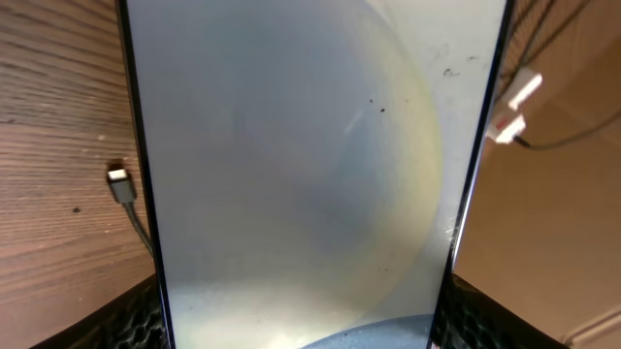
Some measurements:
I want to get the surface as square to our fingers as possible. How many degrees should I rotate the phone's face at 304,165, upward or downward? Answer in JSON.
{"turn": "down", "degrees": 7}
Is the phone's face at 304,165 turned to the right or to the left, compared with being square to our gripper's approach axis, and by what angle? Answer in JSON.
{"direction": "right", "degrees": 5}
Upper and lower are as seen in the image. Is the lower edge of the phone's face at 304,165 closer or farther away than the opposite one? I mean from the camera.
farther away
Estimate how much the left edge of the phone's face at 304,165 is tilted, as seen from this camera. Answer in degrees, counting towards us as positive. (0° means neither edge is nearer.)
3
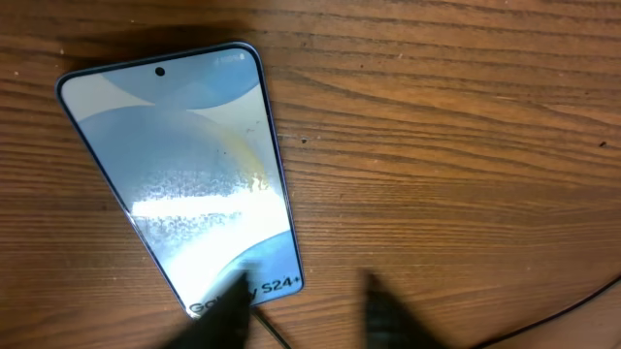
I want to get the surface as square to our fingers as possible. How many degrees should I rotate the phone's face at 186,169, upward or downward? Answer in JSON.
{"turn": "up", "degrees": 7}
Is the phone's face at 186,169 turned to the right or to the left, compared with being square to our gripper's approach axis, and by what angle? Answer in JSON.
{"direction": "right", "degrees": 13}
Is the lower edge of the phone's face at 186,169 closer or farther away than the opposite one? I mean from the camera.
farther away
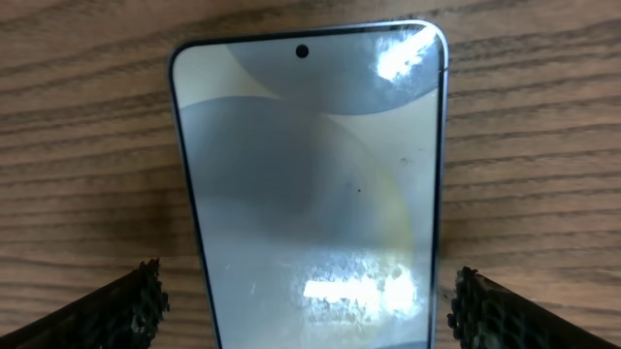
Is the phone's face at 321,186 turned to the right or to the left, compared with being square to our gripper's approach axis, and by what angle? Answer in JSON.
{"direction": "left", "degrees": 2}
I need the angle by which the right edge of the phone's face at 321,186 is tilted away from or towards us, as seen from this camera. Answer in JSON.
{"direction": "none", "degrees": 0}
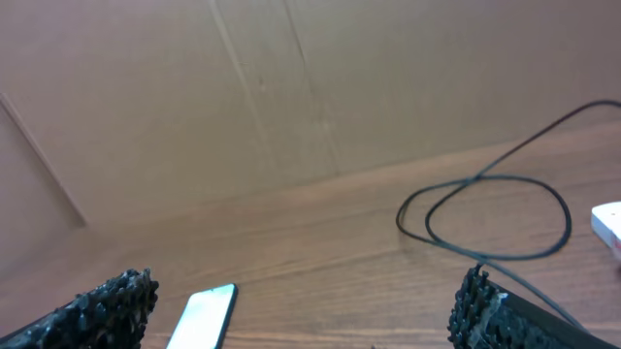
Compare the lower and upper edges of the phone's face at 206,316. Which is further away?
upper
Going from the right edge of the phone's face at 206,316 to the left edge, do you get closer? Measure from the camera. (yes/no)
no
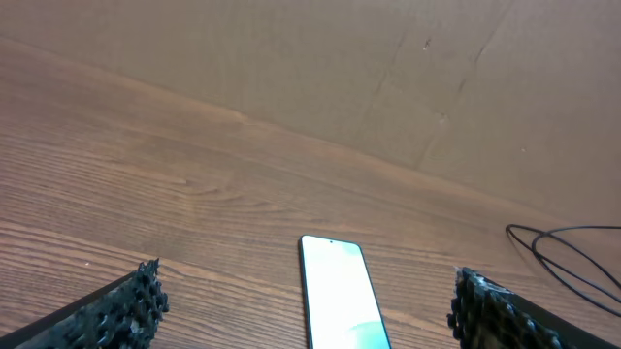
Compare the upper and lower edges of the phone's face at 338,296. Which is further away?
upper
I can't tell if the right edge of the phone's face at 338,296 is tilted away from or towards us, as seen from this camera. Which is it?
away
